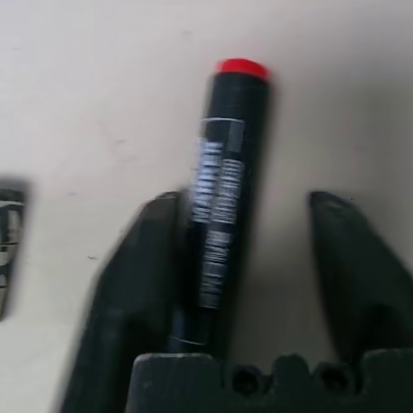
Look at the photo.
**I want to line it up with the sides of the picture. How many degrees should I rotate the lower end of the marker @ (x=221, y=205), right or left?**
turn it right by 10 degrees

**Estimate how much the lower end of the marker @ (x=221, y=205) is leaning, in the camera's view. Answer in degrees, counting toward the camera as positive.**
10

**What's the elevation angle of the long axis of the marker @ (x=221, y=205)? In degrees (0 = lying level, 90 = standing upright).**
5 degrees

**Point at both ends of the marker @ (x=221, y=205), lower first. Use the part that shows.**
(x=195, y=355) and (x=245, y=59)

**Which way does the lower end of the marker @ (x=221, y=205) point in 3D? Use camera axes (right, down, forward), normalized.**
(-0.17, 0.97, -0.15)

